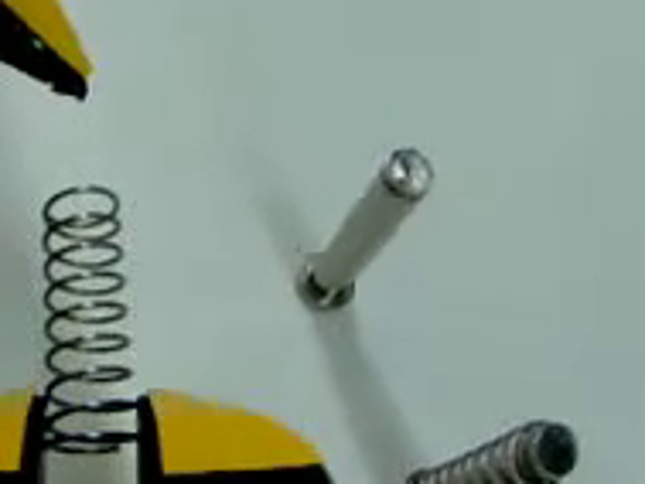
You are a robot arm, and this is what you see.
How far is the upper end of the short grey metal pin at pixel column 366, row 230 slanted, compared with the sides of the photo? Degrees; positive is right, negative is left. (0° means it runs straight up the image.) 37
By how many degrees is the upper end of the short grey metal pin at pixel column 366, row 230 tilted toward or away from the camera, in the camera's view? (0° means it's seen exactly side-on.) toward by 54 degrees
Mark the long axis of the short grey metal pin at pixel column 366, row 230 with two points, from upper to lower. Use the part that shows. column 421, row 154 and column 307, row 303
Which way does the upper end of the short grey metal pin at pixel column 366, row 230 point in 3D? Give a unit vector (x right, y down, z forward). (0.32, -0.46, -0.83)
